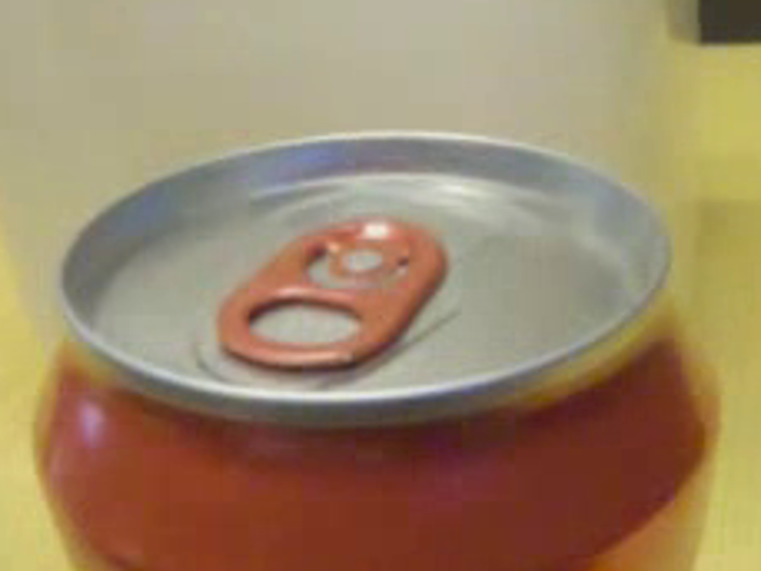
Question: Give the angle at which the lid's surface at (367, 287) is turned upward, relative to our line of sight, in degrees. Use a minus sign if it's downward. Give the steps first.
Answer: Normal (right, down, forward): x=-0.05, y=-0.83, z=-0.55
Result: 56

